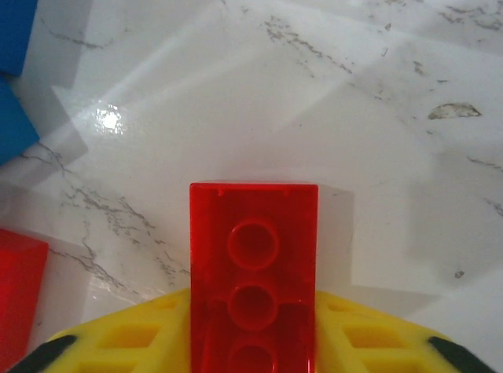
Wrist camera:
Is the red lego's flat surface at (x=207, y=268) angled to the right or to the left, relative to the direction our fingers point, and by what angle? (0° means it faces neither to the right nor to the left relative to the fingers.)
0°
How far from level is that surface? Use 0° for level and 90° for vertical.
4°
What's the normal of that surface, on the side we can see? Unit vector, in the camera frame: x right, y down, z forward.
(-0.01, 0.06, -1.00)
